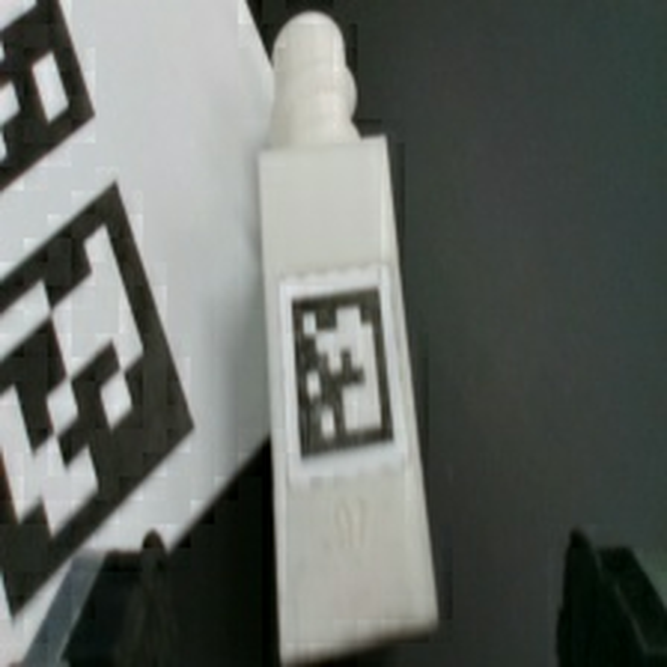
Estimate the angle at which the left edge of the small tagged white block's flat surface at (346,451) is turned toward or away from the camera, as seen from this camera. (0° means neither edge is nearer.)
toward the camera by 4 deg
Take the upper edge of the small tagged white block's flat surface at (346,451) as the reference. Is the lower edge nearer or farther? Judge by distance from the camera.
nearer
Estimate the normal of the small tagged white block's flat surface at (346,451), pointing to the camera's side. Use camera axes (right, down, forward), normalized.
[0.04, -0.39, -0.92]
